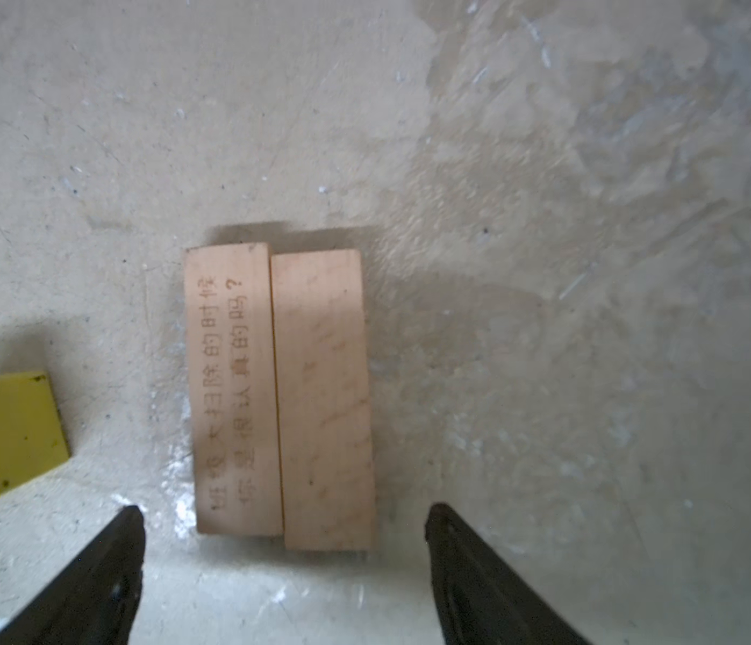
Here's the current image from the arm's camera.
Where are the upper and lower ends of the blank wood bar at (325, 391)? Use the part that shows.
(319, 251) and (331, 550)
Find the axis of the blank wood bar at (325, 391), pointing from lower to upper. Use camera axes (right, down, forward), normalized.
[-0.05, -1.00, 0.00]
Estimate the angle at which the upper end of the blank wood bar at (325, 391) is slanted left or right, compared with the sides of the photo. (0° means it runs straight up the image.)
left by 2°
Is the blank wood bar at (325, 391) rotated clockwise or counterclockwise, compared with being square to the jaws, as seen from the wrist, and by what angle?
counterclockwise by 3°
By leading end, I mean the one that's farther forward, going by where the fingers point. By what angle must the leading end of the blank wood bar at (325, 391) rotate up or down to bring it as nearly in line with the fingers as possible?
turn it down by 62°
